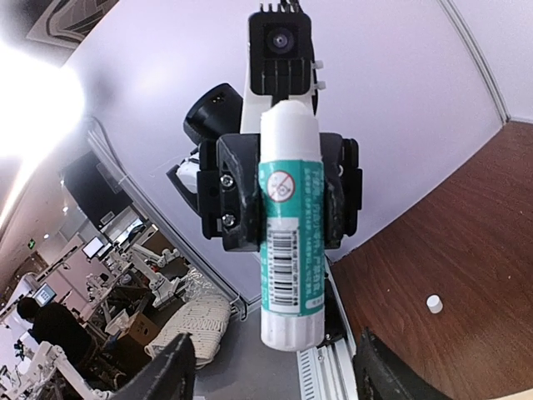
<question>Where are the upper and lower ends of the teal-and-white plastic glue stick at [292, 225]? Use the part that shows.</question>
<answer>[289, 100] and [293, 351]</answer>
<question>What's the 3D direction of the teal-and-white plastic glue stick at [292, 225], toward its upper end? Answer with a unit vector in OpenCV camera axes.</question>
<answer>[-0.02, -1.00, 0.01]</answer>
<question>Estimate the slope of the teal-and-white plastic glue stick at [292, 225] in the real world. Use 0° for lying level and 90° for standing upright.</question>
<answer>49 degrees</answer>
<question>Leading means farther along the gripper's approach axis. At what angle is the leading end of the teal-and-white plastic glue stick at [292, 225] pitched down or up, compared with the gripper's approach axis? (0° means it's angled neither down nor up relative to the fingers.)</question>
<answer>65 degrees up</answer>
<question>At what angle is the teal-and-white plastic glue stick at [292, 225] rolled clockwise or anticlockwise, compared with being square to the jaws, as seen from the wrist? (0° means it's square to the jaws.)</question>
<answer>0 degrees</answer>
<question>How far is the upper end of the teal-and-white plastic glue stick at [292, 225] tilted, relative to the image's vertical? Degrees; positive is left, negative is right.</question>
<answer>1</answer>
